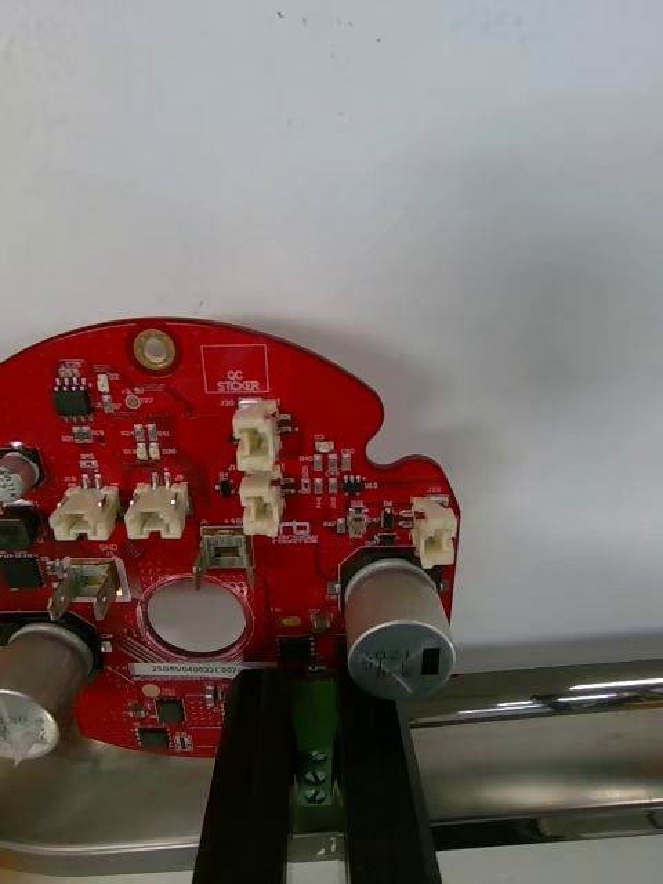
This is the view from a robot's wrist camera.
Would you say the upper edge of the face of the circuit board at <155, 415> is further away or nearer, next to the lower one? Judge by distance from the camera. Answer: nearer
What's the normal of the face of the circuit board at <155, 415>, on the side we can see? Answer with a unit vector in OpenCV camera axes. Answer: x=0.03, y=0.37, z=-0.93
